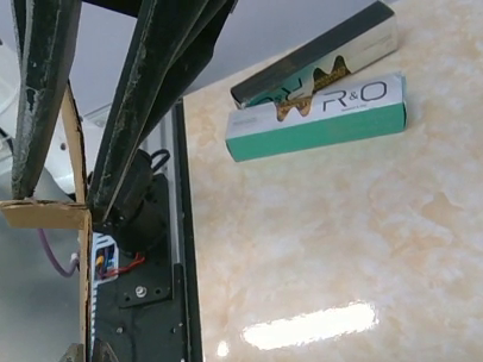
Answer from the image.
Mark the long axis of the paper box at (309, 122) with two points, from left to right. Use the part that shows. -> (226, 138) and (405, 102)
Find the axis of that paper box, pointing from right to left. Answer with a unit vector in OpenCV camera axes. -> [-0.95, 0.12, 0.29]
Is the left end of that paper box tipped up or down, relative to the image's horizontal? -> Down.
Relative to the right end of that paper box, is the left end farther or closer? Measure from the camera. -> Farther.
